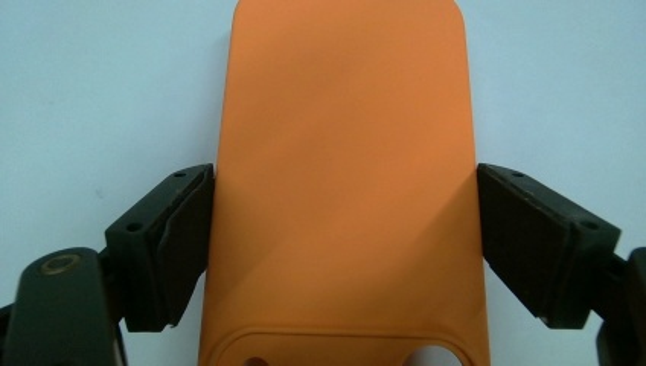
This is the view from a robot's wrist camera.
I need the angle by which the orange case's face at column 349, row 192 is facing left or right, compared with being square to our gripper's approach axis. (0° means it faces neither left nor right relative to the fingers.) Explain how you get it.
Normal (right, down, forward): (0.03, -0.22, -0.97)
Fingers: (0.00, -0.30, 0.95)
Result: 2 degrees right
